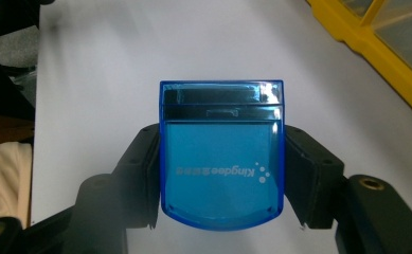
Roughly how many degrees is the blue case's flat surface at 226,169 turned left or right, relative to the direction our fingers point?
Left by 2 degrees
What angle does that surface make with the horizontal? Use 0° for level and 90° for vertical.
22 degrees
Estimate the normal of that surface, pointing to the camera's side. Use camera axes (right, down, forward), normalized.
[0.01, -0.10, -0.99]
